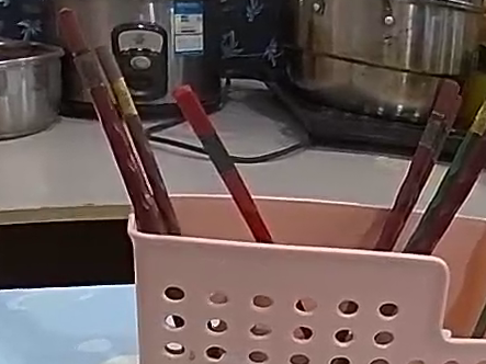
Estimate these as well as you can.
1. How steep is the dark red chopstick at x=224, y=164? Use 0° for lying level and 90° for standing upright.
60 deg
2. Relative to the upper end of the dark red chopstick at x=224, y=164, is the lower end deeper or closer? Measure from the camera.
deeper
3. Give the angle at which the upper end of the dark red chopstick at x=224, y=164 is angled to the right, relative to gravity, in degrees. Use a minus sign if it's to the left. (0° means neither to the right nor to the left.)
-25
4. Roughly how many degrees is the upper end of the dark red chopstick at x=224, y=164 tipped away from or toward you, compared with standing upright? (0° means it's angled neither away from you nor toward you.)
toward me by 19 deg
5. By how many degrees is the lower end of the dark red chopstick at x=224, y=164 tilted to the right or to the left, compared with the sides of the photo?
to the right by 29 deg
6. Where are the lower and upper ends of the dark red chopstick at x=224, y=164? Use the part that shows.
x=267, y=245 and x=178, y=86
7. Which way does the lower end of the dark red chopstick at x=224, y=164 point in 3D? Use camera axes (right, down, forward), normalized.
(0.37, 0.74, 0.56)
